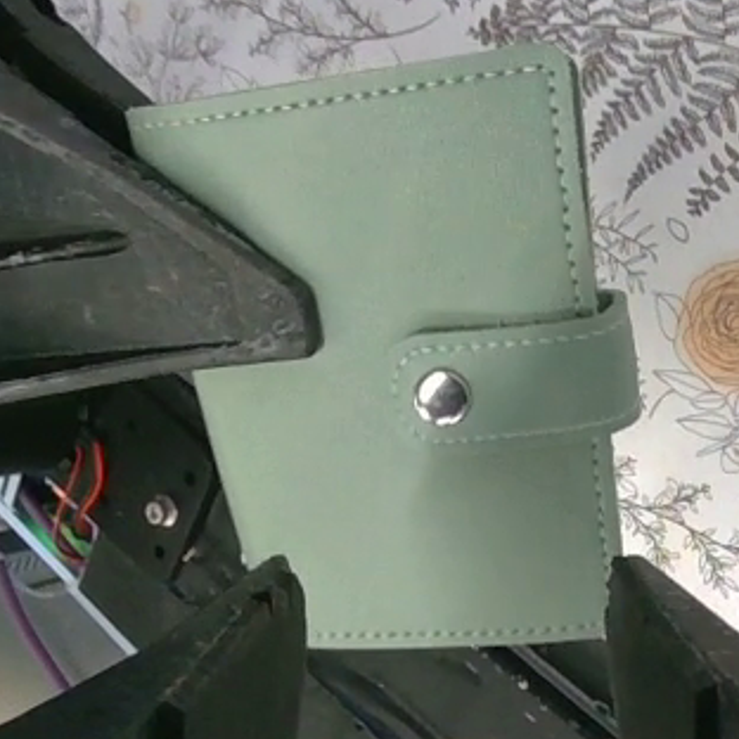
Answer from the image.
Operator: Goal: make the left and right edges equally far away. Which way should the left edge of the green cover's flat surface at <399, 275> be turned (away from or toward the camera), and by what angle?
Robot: Turn it 15 deg toward the camera.
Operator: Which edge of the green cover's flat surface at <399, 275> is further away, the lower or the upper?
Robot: Lower.
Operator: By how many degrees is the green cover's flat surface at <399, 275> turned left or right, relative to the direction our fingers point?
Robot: 12 deg left.
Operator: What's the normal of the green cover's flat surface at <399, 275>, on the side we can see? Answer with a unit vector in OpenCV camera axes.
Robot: x=-0.27, y=0.29, z=-0.92
